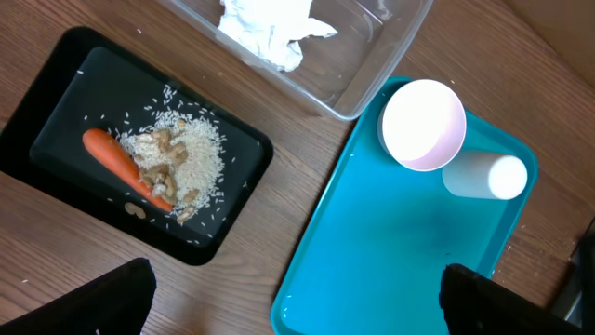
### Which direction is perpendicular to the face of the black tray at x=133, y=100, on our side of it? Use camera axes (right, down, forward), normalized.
(0.15, 0.09, -0.98)

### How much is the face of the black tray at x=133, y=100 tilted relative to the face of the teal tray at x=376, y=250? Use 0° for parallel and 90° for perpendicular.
1 degree

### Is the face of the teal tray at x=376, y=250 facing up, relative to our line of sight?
no

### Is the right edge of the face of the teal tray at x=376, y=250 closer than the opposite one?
no

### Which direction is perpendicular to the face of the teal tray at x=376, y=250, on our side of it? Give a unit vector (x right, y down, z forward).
(0.15, 0.07, -0.99)

